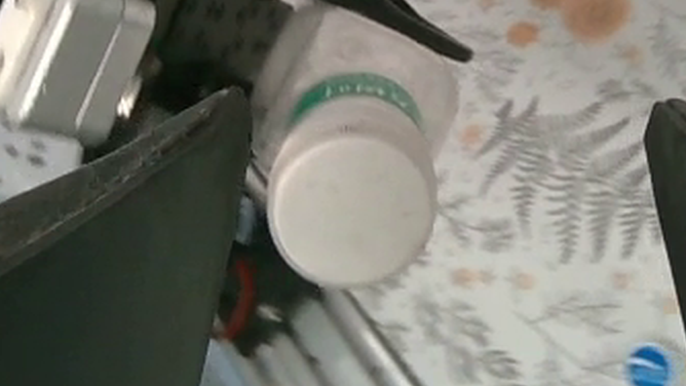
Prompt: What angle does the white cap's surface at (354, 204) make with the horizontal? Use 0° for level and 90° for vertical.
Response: 49 deg.

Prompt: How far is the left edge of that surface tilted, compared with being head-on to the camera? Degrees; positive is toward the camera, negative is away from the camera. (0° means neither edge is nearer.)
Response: -2

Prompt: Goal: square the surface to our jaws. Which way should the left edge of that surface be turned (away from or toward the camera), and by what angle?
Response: Turn it 5 deg away from the camera.

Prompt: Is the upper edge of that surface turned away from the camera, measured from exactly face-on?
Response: No.

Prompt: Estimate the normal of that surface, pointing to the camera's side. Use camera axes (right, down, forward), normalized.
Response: [-0.05, 0.36, -0.93]

